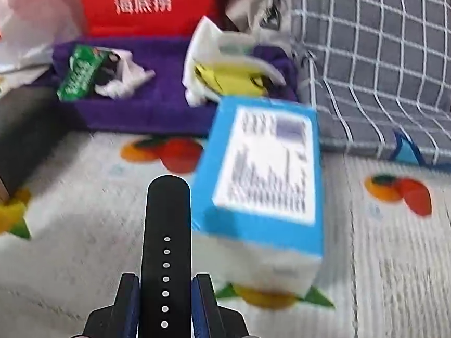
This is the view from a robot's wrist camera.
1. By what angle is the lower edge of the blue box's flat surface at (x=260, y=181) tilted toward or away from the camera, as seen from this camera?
toward by 44°
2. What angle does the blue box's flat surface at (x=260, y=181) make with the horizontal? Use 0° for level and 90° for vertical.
1°
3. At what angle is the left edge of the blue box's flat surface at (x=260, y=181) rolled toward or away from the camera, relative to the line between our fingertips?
away by 5°
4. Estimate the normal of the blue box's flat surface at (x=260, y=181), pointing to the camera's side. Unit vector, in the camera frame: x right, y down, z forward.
[0.05, -0.72, -0.69]
